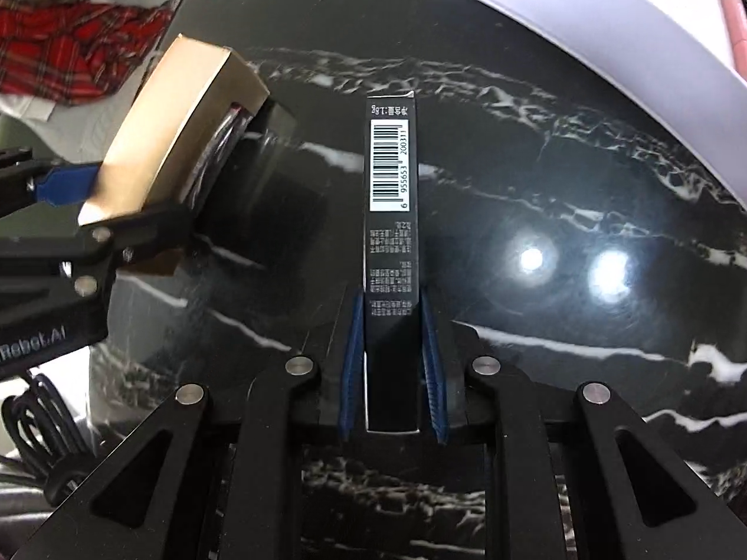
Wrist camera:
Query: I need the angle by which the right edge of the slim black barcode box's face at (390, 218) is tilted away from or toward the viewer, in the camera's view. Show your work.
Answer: Normal (right, down, forward): x=-0.10, y=-0.01, z=-1.00
Result: 3 deg toward the viewer
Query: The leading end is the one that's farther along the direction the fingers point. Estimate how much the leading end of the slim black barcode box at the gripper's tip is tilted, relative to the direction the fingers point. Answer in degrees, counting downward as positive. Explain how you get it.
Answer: Ends: upper (389, 92); lower (393, 432)
Axis, lower to upper (right, down, forward): x=-0.01, y=-1.00, z=-0.02
Fingers: x=0.05, y=-0.46, z=0.89
Result: -63
